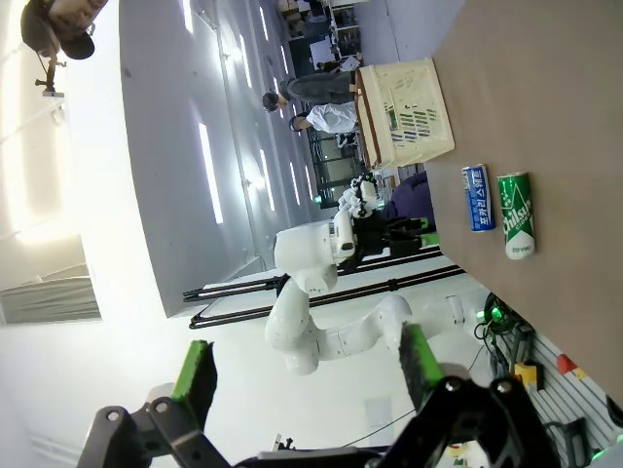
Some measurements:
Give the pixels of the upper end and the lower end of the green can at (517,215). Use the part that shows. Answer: (512,173) and (520,258)
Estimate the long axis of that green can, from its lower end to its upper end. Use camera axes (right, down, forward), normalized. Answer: [-0.17, -0.98, -0.10]
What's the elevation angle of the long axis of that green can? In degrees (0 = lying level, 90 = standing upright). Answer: 2 deg.
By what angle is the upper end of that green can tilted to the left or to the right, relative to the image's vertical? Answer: Left by 5 deg.
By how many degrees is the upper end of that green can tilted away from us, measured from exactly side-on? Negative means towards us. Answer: -8
